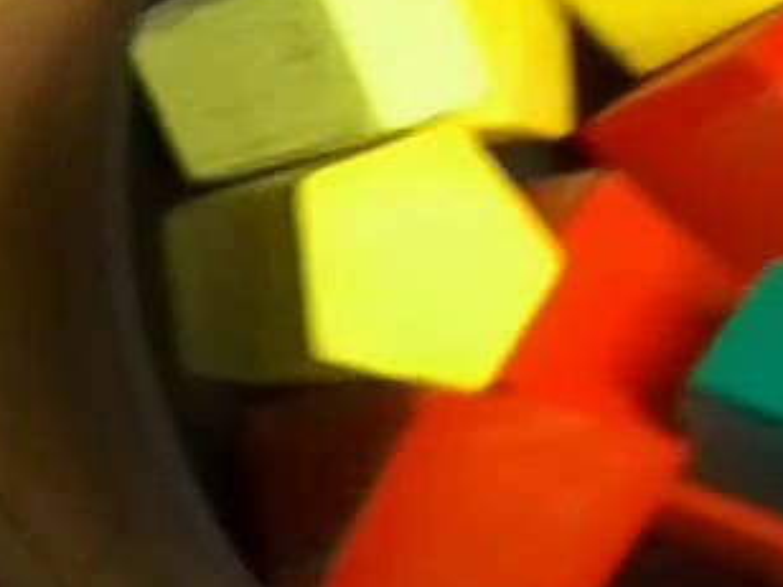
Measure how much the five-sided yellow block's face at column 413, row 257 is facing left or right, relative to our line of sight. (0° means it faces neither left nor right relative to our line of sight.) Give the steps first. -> Normal (right, down, forward): (0.51, -0.03, -0.86)
Result: Right by 31 deg
